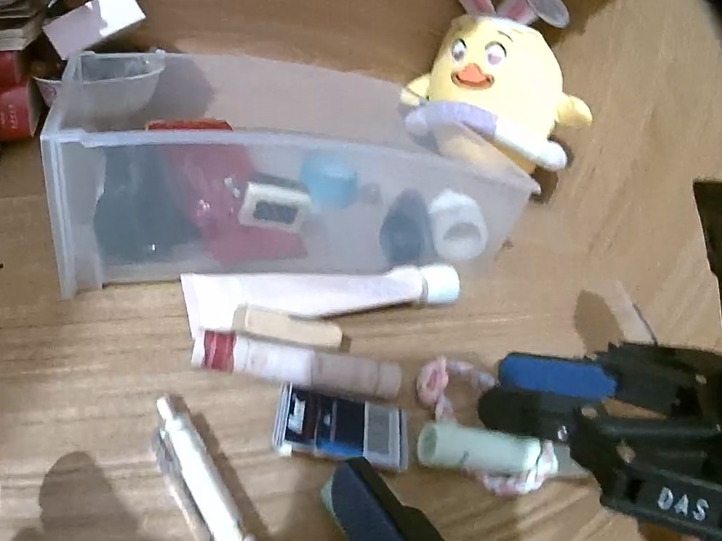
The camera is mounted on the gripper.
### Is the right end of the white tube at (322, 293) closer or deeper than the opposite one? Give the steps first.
Ends: right (459, 285); left (183, 303)
Axis, left to right (right, down, forward): [0.90, -0.05, 0.44]
Result: Deeper

